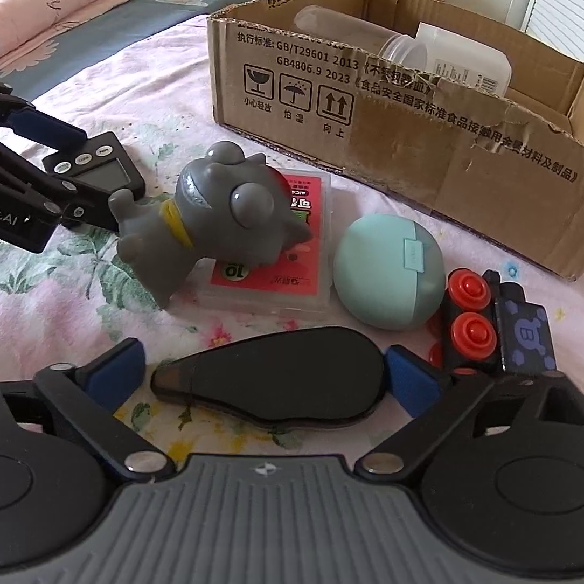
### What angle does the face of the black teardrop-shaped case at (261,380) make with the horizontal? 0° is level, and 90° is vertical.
28 degrees

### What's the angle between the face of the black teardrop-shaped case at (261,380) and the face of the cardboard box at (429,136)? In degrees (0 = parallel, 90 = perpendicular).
64 degrees

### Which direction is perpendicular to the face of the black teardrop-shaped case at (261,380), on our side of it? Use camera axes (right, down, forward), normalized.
[0.01, -0.12, -0.99]

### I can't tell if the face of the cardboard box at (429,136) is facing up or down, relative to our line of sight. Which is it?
down

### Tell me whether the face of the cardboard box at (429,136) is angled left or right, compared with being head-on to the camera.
left

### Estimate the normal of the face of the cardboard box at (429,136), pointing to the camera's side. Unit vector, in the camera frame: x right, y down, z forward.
[-0.51, 0.68, -0.52]

